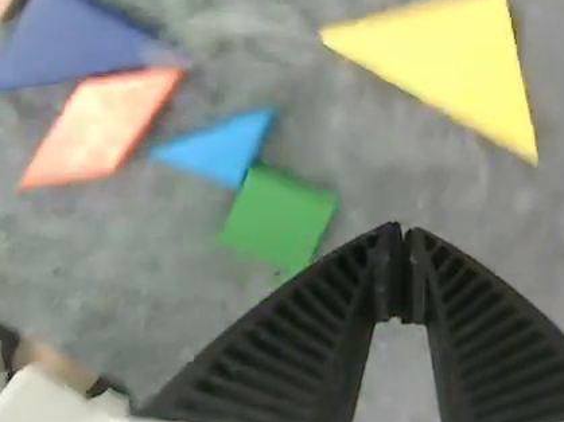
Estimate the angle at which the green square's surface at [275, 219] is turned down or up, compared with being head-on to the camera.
26° down
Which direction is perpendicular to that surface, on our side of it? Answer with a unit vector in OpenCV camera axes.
(-0.05, 0.43, -0.90)
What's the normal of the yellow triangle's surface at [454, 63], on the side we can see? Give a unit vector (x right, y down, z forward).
(-0.08, 0.43, -0.90)
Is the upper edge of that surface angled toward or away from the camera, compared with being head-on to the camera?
Toward
